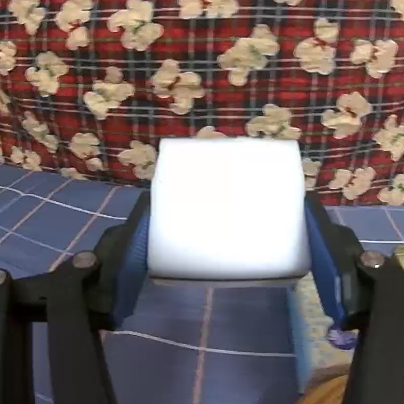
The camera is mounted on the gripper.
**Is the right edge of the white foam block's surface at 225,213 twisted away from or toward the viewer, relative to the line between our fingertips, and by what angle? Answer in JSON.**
{"direction": "away", "degrees": 4}

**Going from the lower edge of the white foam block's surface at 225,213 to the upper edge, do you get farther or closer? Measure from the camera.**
Farther

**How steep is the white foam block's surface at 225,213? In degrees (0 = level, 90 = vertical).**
36 deg

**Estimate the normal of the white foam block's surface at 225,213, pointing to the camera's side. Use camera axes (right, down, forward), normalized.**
(0.02, -0.40, -0.92)

